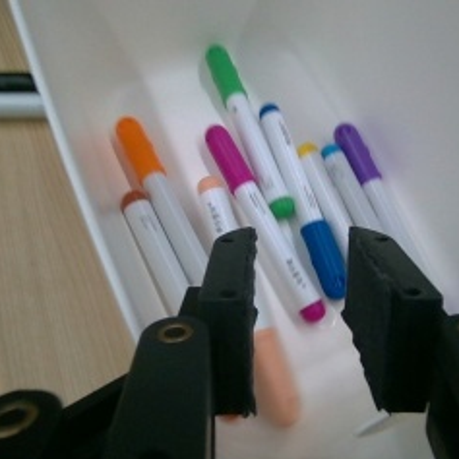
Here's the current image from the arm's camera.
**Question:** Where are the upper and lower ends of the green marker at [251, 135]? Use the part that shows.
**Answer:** [212, 46] and [286, 218]

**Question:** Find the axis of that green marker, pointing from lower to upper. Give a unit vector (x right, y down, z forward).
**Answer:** (-0.33, -0.88, 0.33)

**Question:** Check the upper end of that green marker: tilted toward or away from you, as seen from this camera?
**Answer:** Away

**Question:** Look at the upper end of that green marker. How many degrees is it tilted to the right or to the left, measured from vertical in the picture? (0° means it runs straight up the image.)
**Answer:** Left by 23°

